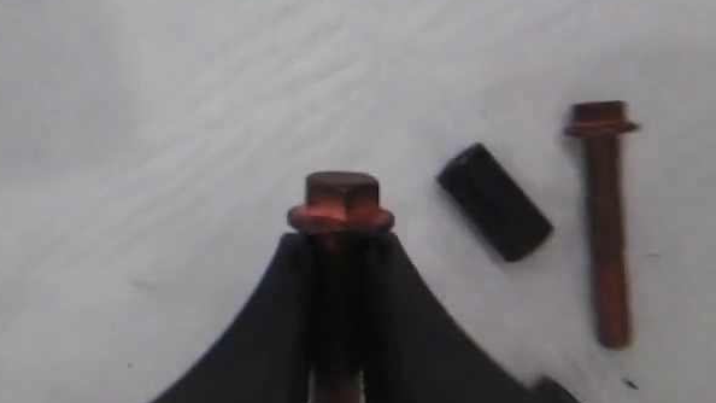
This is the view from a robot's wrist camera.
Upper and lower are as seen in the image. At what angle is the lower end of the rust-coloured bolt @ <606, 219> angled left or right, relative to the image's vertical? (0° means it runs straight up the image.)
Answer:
4° right
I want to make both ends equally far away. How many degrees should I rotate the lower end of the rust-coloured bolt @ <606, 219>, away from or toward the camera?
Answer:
turn it 18° toward the camera
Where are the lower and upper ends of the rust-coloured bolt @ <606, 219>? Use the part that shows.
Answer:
<615, 347> and <597, 102>
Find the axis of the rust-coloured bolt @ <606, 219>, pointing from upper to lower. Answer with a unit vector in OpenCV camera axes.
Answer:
(0.10, 0.96, 0.27)
